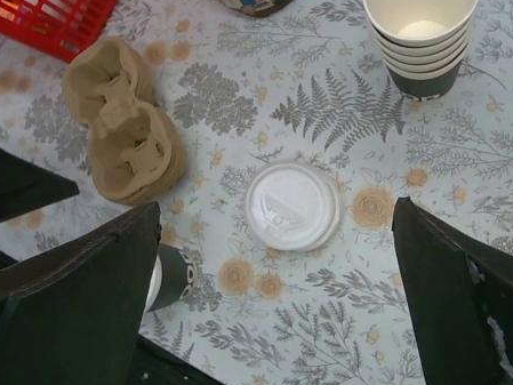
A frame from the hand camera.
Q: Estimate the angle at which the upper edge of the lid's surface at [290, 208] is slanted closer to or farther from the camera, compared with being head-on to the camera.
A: 6° farther
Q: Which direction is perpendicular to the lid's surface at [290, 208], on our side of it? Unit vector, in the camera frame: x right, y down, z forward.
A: x=-0.12, y=-0.15, z=-0.98
